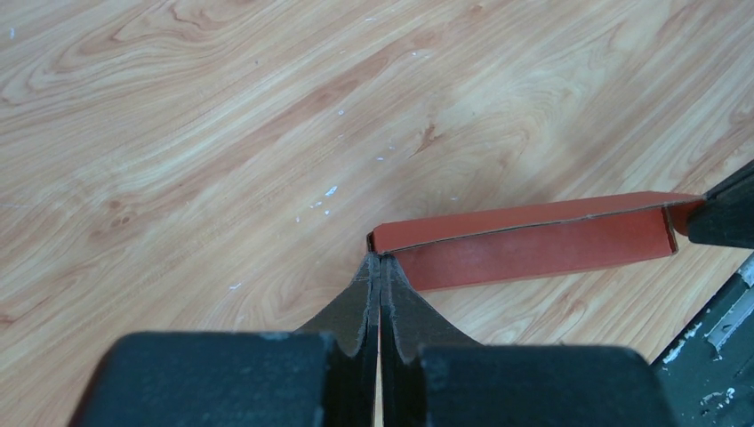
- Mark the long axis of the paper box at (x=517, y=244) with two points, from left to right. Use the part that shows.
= (x=369, y=263) and (x=705, y=219)
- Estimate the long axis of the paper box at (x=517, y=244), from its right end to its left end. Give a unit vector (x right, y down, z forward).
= x=-0.99, y=0.12, z=-0.01
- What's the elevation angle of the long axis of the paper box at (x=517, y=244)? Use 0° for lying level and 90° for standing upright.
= 7°
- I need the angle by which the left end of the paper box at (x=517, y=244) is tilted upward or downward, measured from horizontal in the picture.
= 7° downward
